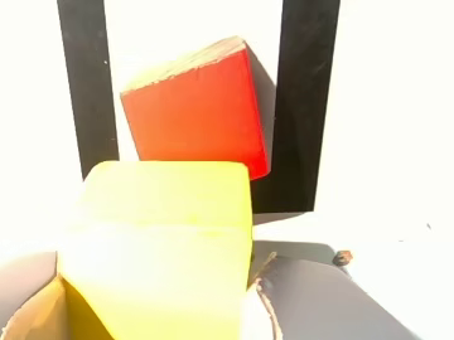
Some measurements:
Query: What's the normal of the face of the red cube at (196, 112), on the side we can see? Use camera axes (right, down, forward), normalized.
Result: x=-0.01, y=0.32, z=-0.95
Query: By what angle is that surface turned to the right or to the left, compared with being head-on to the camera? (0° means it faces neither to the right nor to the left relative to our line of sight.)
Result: 3 degrees left
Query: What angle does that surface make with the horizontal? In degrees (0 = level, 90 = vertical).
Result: 2 degrees
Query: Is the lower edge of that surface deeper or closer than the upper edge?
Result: deeper
